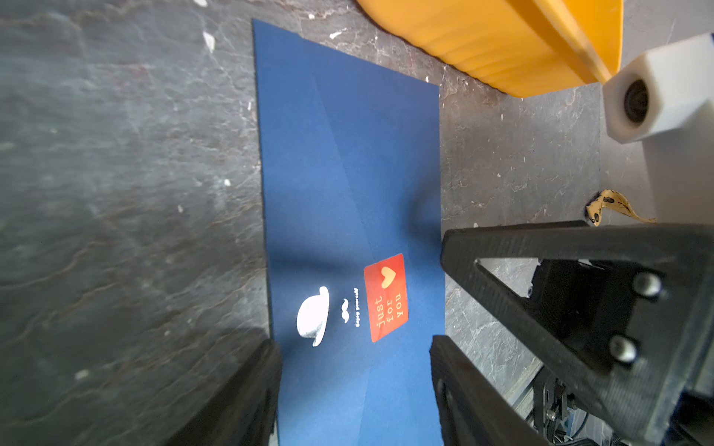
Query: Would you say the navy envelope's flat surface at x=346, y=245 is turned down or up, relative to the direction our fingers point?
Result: up
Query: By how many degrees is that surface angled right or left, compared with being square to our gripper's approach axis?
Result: right by 40°
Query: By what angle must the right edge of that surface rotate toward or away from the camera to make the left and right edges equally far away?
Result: turn it toward the camera by 36°
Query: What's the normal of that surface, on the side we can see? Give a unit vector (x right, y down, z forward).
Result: x=0.61, y=0.05, z=-0.79
